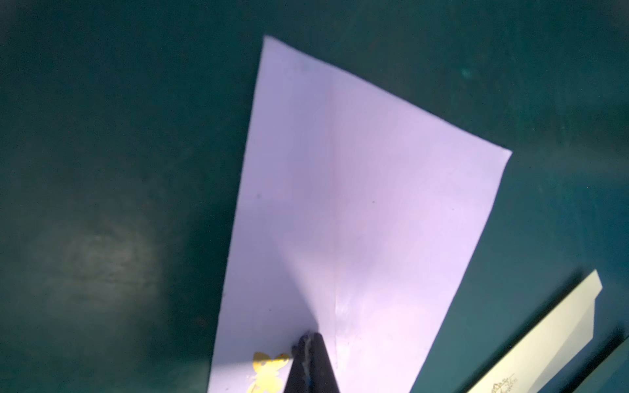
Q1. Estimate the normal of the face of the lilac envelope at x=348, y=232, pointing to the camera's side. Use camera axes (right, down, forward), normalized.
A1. [0.33, 0.29, -0.90]

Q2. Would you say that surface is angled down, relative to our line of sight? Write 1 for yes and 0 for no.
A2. 1

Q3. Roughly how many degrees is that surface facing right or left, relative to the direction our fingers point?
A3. Right by 18 degrees.

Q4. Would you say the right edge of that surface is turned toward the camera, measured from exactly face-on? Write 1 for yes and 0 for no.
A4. 0

